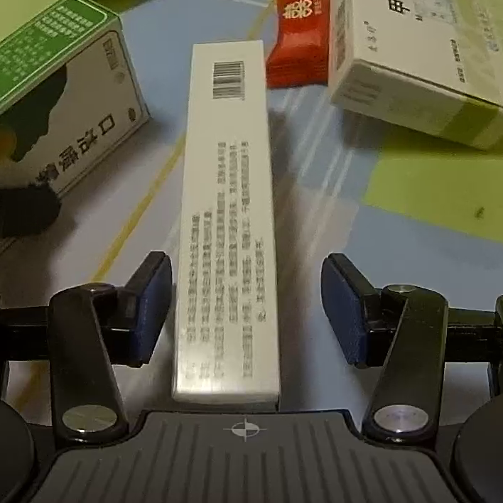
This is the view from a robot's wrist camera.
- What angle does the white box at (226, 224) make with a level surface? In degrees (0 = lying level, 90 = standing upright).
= 1°.
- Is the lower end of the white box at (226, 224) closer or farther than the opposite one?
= Closer.
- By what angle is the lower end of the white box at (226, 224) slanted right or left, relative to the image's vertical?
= 0°.
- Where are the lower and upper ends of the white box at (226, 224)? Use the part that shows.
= (225, 408) and (228, 39)
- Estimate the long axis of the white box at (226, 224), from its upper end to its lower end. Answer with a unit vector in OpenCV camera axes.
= (0.02, 0.90, -0.44)
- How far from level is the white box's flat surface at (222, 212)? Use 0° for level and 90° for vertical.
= 1°.
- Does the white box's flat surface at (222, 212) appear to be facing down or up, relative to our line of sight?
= Up.
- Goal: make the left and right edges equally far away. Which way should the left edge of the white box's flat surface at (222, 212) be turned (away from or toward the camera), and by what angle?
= Turn it toward the camera by 7°.
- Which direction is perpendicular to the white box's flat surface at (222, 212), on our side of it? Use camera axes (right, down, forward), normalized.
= (-0.06, -0.45, -0.89)
